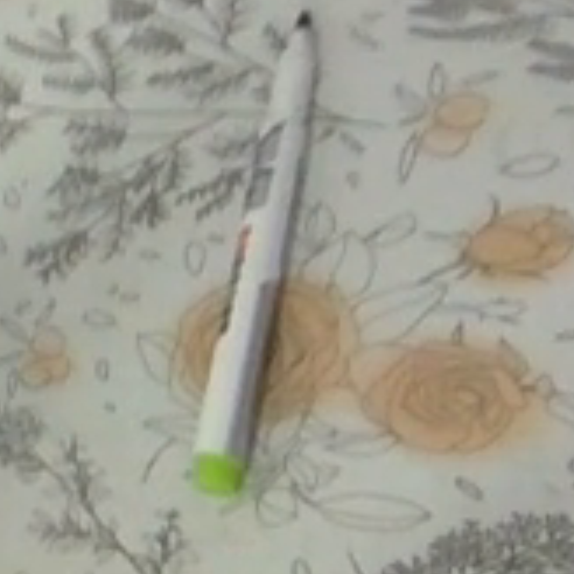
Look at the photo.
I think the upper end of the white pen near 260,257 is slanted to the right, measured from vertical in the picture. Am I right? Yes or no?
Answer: Yes.
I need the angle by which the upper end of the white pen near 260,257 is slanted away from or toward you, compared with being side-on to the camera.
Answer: Away from me by 28°.
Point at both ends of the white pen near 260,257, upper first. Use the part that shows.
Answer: 305,15 and 214,493
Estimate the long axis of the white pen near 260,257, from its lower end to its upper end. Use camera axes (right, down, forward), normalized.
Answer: x=0.14, y=-0.88, z=0.46
